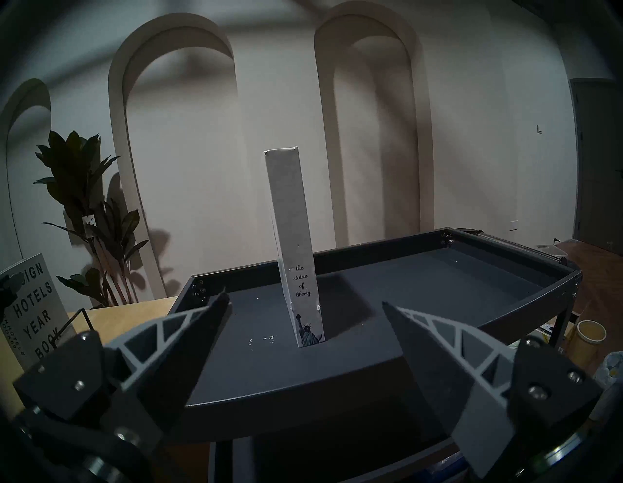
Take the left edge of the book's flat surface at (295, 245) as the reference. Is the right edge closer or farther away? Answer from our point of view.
farther away
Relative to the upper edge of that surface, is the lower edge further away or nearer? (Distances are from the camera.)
further away
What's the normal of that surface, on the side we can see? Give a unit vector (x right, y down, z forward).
x=0.22, y=0.25, z=-0.94
